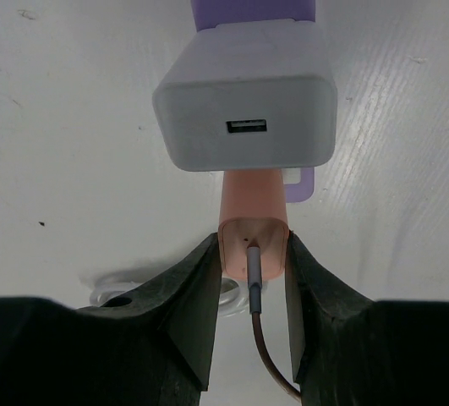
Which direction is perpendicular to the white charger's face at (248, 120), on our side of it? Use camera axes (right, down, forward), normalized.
x=-0.15, y=0.65, z=-0.75

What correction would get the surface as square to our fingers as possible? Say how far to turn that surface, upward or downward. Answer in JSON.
{"turn": "down", "degrees": 10}

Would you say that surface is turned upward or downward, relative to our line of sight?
Down.

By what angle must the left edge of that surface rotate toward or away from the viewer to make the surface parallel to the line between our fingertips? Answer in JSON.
{"turn": "toward", "degrees": 3}

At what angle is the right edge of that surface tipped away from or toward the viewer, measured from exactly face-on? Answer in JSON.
{"direction": "toward", "degrees": 6}

